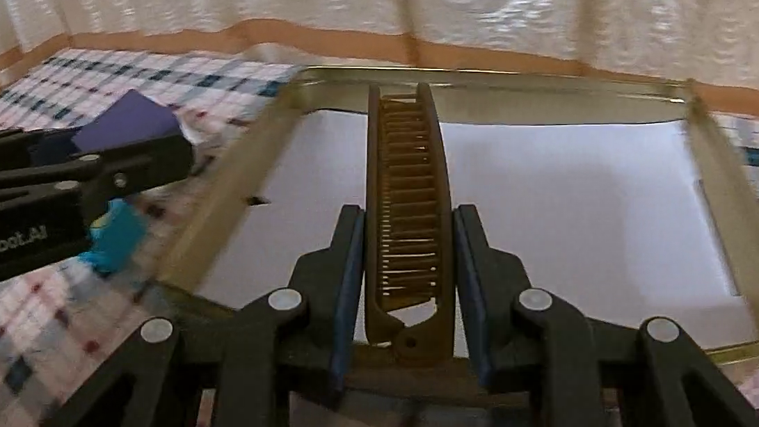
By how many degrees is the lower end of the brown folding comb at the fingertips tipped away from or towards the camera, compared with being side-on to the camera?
30° towards
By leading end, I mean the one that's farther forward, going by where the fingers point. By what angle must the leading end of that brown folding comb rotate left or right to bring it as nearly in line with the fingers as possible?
0°
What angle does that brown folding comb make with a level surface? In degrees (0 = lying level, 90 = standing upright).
12°
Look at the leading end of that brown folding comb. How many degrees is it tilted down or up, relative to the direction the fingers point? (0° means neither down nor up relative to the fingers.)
33° up
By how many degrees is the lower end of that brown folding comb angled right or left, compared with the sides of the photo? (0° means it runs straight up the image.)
0°
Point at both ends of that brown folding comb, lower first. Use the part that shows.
(408, 365) and (407, 83)
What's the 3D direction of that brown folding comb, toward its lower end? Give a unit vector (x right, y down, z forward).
(-0.03, 0.88, -0.47)
